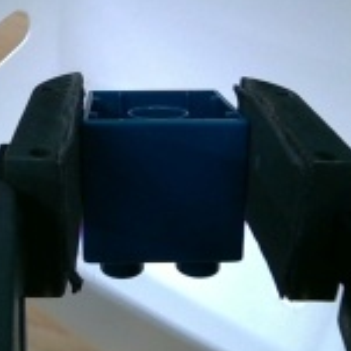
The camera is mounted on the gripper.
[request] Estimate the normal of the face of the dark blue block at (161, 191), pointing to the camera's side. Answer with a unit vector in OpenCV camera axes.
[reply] [0.10, 0.35, -0.93]
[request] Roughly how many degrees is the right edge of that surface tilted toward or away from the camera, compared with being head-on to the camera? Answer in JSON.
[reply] {"direction": "away", "degrees": 4}
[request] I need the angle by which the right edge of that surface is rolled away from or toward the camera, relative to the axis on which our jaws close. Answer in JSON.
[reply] {"direction": "toward", "degrees": 1}
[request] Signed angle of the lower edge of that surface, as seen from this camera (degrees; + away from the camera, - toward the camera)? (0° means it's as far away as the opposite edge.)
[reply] 23
